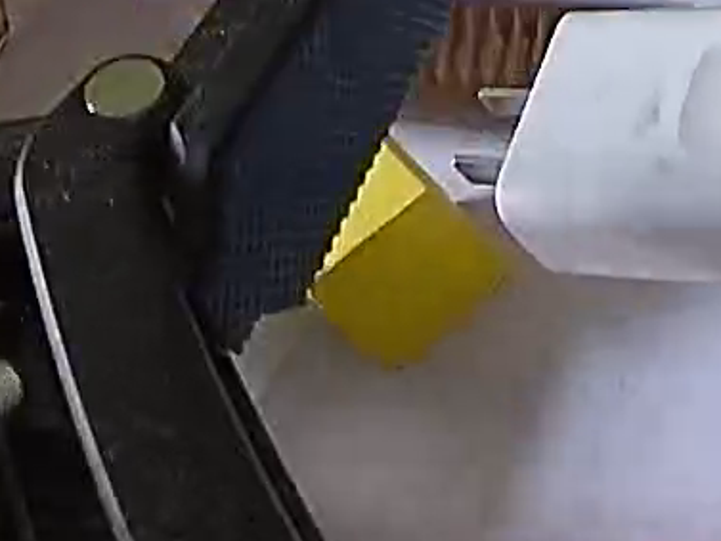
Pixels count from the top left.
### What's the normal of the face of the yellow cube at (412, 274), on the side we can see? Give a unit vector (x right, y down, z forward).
x=0.44, y=0.56, z=-0.70

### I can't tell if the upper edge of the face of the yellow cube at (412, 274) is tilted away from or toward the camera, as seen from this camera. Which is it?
Toward.

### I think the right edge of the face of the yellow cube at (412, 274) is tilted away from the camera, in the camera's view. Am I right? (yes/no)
Yes.

